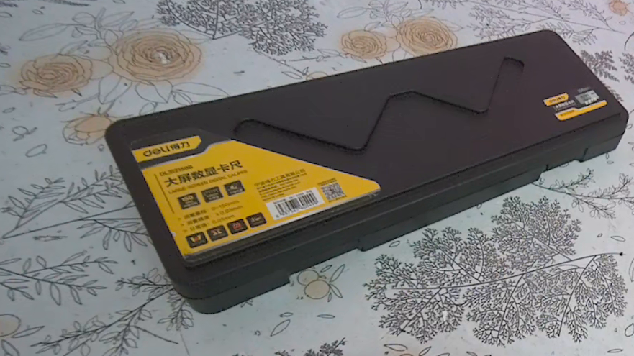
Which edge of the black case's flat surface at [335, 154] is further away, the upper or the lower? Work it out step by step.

Normal (right, down, forward): x=-0.13, y=-0.67, z=-0.74
Result: upper

